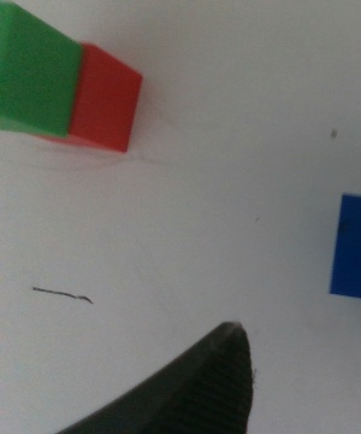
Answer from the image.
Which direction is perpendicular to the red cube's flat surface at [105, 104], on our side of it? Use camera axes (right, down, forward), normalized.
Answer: [0.87, 0.21, -0.45]
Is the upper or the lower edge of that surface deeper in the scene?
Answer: the lower edge
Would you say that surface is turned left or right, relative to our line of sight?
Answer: right
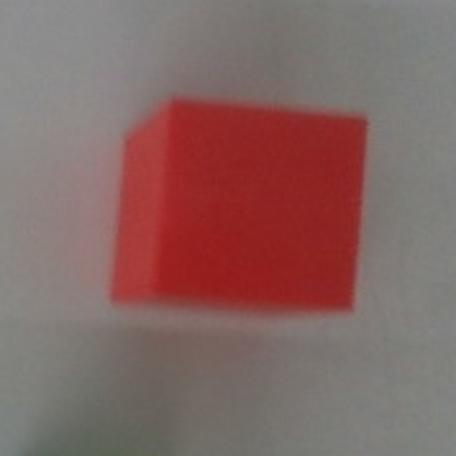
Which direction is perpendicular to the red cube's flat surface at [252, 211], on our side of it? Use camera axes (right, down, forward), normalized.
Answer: [0.25, -0.12, -0.96]
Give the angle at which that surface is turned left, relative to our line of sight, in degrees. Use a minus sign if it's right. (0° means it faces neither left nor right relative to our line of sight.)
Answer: -16
